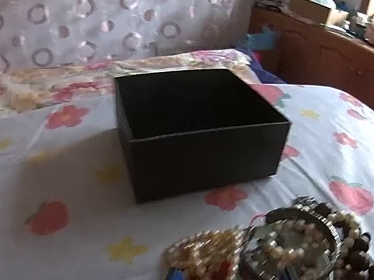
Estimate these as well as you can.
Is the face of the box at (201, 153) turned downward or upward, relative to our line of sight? Down
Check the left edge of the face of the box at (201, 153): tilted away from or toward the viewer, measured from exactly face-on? Toward
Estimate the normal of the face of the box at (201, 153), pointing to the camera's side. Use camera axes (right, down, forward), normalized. x=0.31, y=0.54, z=-0.78
